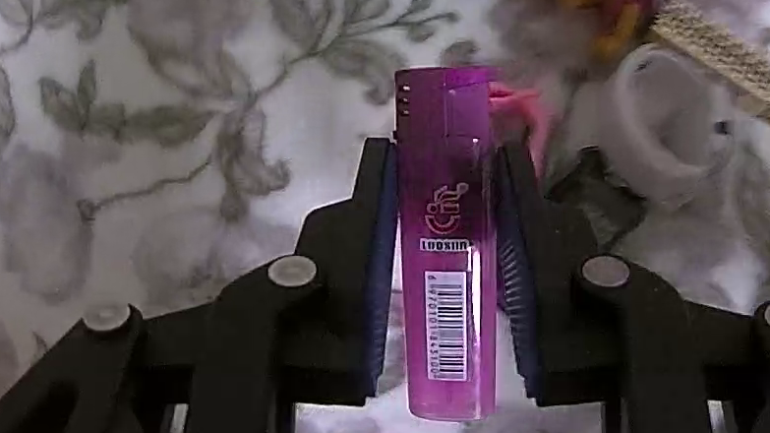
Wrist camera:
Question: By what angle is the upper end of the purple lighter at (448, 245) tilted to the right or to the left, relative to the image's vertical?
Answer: 0°

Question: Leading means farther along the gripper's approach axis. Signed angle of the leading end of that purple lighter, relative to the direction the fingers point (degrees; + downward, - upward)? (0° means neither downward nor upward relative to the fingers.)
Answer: -69

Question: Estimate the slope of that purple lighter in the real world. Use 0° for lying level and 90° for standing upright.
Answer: 21°

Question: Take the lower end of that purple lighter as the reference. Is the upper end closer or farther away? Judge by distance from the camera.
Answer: closer

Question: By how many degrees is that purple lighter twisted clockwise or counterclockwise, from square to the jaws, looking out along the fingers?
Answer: counterclockwise by 1°

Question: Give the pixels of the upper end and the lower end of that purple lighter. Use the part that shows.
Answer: (447, 67) and (449, 420)

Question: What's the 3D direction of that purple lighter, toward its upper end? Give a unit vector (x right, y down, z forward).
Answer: [-0.01, -0.97, -0.26]

